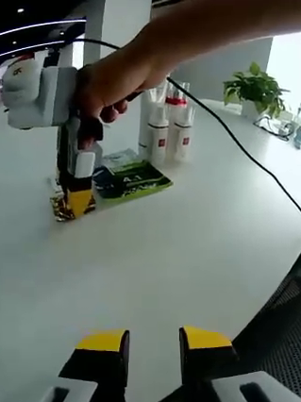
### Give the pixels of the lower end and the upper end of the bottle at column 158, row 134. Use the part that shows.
column 156, row 165 and column 160, row 104

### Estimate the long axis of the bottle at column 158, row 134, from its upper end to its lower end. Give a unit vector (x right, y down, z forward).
x=-0.05, y=0.84, z=0.54

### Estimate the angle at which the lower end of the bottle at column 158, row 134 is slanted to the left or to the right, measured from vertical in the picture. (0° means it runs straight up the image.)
left by 4 degrees

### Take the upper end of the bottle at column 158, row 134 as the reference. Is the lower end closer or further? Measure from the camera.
further

